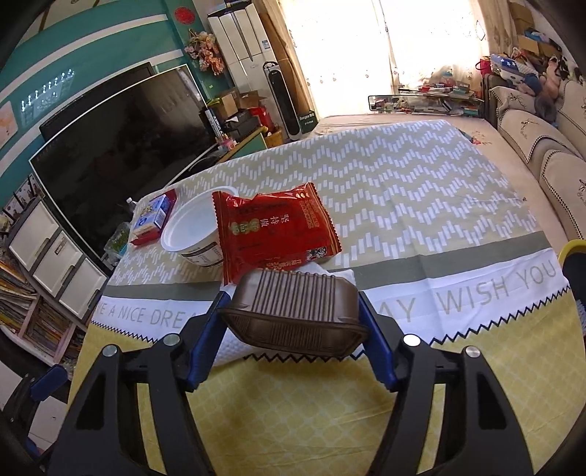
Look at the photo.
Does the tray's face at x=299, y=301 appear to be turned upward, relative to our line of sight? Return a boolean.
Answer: True
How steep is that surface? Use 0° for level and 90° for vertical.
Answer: 18 degrees.
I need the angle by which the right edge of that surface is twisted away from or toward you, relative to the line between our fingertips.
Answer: 0 degrees.
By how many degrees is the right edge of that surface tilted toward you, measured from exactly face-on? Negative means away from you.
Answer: -2
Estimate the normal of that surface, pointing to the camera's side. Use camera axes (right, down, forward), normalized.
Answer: (0.00, -0.76, -0.65)
